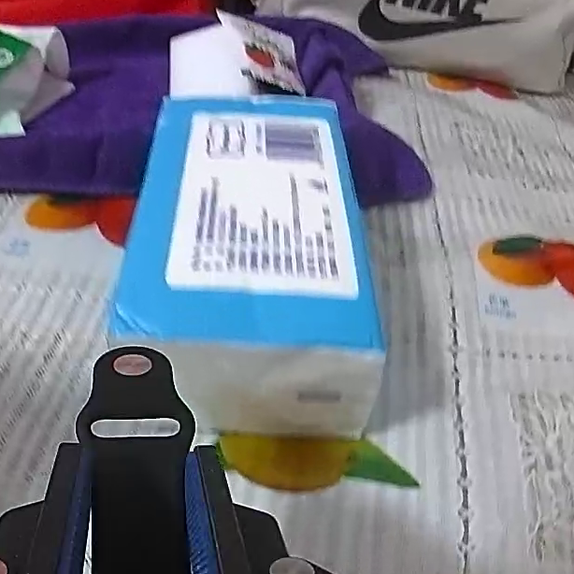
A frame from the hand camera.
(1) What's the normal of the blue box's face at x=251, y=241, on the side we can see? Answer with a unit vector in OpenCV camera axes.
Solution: (0.08, -0.69, -0.72)
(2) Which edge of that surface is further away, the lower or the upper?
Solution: upper
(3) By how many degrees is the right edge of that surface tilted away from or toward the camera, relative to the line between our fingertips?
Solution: toward by 6°
